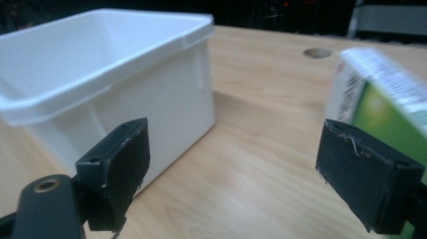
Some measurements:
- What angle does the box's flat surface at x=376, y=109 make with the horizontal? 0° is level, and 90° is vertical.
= 90°
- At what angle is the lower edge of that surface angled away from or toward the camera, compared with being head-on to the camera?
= 5° away
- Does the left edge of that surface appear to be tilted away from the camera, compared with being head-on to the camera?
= Yep
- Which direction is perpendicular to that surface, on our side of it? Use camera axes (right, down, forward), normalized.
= (-0.99, 0.06, 0.10)
